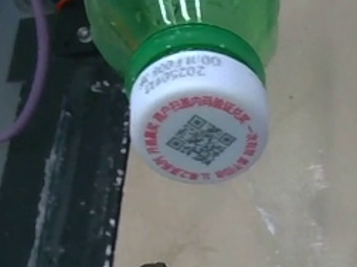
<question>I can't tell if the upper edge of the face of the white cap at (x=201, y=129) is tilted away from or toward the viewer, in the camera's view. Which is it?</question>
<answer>toward</answer>
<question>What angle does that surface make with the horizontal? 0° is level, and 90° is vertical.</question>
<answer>71°</answer>
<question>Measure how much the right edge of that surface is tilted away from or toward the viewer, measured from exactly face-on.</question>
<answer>away by 4°</answer>
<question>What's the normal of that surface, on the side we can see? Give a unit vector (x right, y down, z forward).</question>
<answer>x=0.02, y=0.65, z=-0.76</answer>
